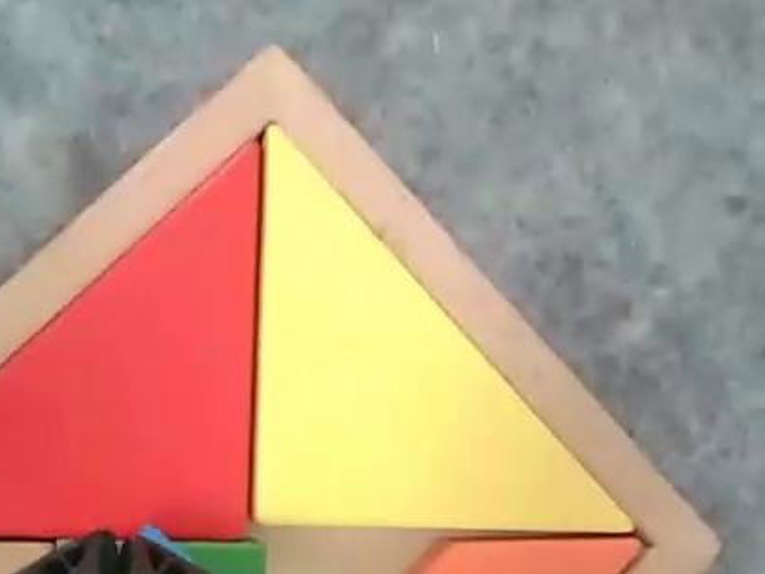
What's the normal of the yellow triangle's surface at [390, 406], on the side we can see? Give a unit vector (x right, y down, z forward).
x=0.33, y=-0.13, z=-0.93

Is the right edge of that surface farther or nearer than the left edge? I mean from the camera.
Farther

